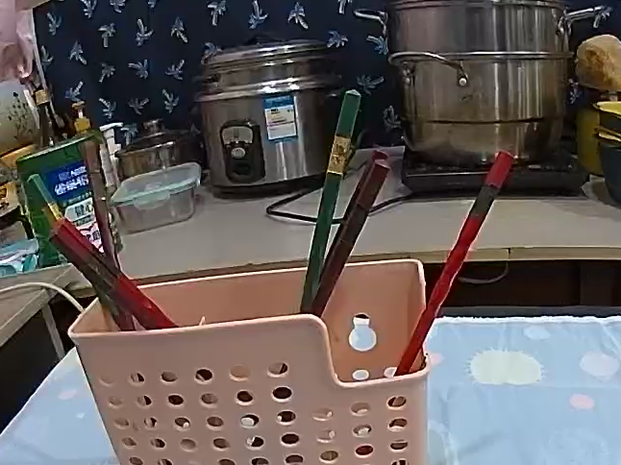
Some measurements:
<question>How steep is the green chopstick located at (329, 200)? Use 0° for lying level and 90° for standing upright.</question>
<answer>71°.</answer>
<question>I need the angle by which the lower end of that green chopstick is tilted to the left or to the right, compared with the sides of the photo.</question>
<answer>13° left.</answer>
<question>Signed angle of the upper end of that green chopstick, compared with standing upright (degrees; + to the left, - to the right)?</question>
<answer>-18</answer>
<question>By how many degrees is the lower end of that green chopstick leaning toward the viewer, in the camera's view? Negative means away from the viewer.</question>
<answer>-13</answer>
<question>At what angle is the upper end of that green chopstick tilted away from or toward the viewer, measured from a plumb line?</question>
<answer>4° away.</answer>
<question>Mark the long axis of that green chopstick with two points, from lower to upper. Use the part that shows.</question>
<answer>(305, 312) and (355, 90)</answer>
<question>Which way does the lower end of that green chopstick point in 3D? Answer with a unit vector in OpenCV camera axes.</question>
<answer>(-0.19, 0.95, 0.27)</answer>
